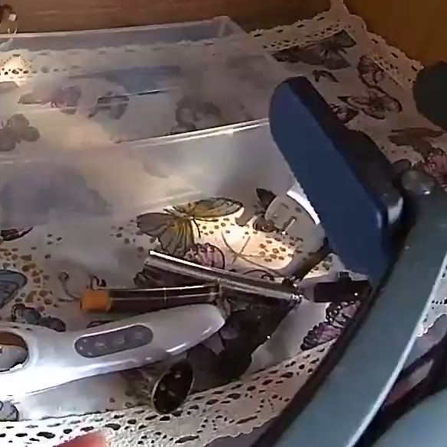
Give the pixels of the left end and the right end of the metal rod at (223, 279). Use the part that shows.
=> (146, 256) and (302, 296)
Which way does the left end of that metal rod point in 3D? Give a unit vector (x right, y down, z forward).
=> [-0.95, -0.30, -0.06]
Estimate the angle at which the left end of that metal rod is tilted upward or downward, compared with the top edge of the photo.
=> 14 degrees up
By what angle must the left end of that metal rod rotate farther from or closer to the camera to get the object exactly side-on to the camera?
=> turn it 6 degrees farther from the camera
